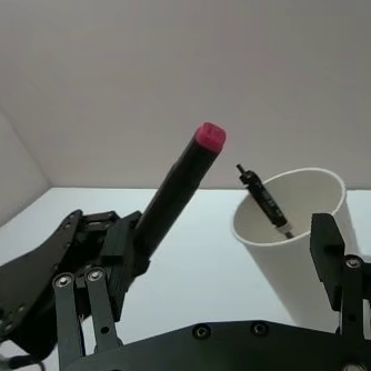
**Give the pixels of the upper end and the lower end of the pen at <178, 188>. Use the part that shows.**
<218, 126> and <135, 254>

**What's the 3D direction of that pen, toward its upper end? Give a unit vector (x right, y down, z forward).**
(0.43, -0.66, -0.62)

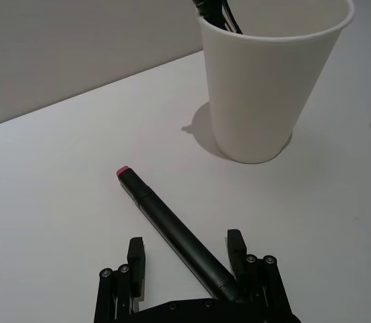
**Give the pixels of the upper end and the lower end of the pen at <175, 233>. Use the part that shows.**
<120, 168> and <238, 306>

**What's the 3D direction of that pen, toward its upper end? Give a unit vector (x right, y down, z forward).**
(-0.62, -0.53, 0.58)

